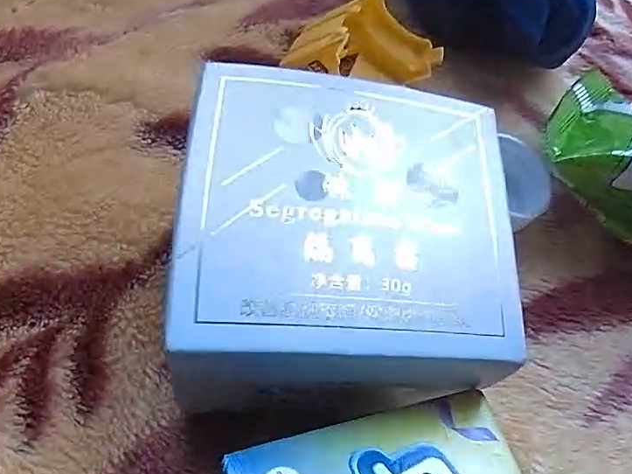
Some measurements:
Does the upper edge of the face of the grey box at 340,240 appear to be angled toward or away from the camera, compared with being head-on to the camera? Away
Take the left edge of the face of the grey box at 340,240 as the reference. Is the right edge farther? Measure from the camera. Yes
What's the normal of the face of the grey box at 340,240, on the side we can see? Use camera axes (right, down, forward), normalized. [0.20, -0.43, -0.88]
